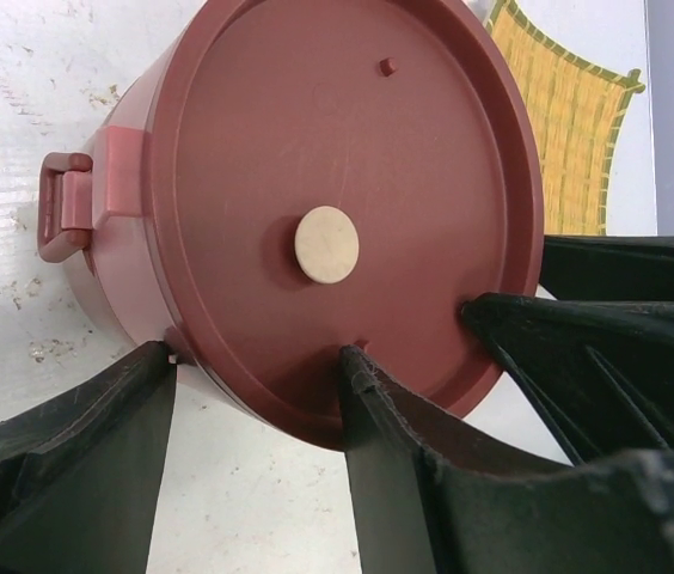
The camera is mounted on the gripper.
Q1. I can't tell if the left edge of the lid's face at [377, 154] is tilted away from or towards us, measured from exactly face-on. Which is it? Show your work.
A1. Normal (right, down, forward): x=0.61, y=-0.01, z=-0.79
Result: towards

